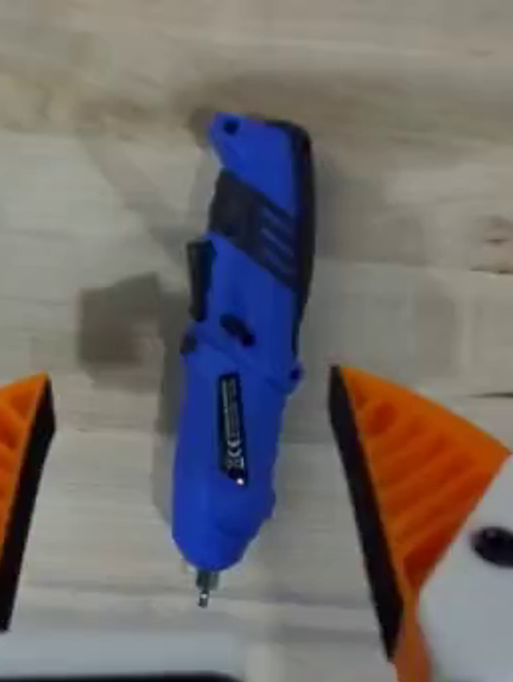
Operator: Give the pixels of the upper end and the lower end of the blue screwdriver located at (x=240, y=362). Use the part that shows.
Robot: (x=273, y=118) and (x=207, y=606)
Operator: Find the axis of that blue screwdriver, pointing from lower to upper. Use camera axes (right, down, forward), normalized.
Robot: x=0.13, y=-0.98, z=-0.11
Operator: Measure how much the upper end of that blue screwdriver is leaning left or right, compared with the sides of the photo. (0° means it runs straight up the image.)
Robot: 8° right
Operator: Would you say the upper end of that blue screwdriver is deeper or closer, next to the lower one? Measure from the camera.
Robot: closer
